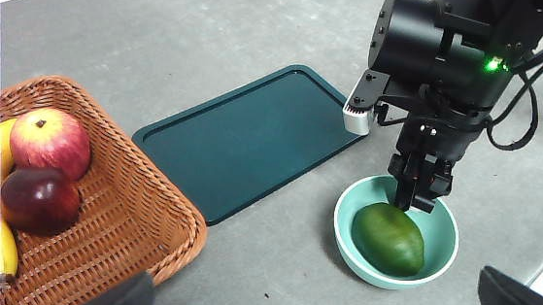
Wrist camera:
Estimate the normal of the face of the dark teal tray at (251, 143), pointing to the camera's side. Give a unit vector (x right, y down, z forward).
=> [0.02, -0.67, -0.75]
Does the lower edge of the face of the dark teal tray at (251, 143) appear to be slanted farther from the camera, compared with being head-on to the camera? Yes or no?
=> no
